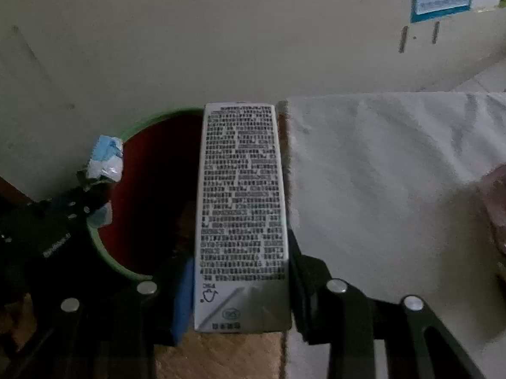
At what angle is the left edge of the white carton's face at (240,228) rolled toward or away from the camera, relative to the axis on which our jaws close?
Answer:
0 degrees
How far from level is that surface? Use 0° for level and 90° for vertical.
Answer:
14 degrees
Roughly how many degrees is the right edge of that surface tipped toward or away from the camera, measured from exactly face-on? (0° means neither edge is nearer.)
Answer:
0 degrees
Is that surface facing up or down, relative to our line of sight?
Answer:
up
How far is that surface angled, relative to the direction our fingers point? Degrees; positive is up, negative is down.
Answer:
42
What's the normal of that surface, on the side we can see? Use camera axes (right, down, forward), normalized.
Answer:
(0.05, -0.40, -0.92)
